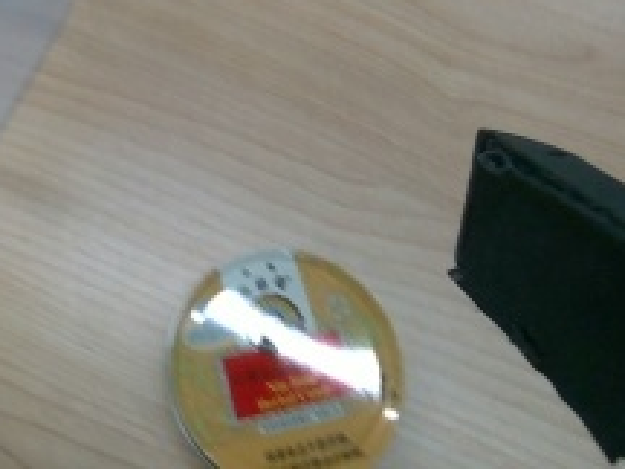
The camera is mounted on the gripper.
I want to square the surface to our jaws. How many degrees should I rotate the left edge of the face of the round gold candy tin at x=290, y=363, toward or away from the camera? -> Turn it 1 degree toward the camera
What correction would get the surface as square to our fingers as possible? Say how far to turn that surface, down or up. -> Turn it 46 degrees down
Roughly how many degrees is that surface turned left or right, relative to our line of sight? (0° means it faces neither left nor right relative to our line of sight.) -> 10 degrees right
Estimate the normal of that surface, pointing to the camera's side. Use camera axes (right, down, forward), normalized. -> x=0.20, y=-0.30, z=-0.93
